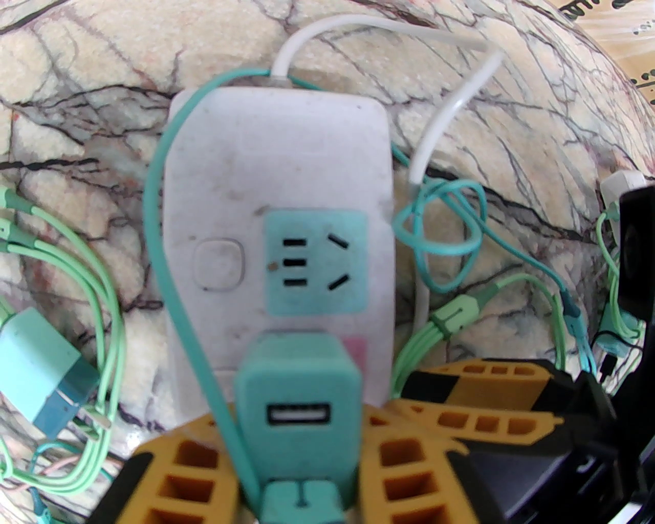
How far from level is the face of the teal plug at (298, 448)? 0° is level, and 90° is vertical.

7 degrees

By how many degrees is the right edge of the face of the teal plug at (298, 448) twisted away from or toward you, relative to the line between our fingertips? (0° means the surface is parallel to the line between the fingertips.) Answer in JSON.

{"direction": "away", "degrees": 3}

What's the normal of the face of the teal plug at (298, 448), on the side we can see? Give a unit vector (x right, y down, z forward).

(0.18, -0.10, -0.98)

